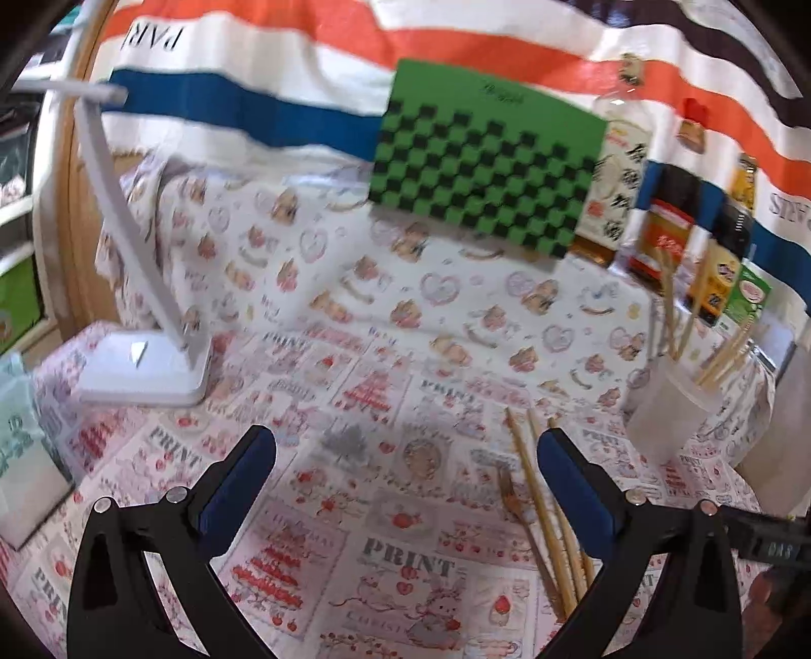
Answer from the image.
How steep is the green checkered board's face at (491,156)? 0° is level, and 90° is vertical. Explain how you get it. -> Normal (right, down, forward): [-0.18, 0.51, -0.84]
Up: [0.22, -0.85, -0.48]
Result: 86°
